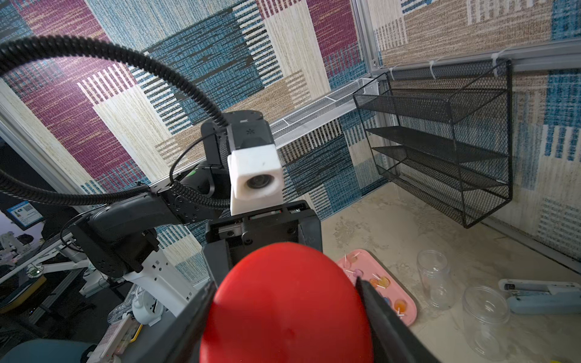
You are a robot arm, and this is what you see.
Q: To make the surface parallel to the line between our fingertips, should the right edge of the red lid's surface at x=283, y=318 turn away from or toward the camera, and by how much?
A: Turn it 1° away from the camera
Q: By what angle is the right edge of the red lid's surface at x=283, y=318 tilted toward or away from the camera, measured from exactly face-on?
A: 2° toward the camera
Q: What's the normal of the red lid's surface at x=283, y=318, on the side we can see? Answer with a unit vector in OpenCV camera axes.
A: (-0.01, -0.56, -0.83)
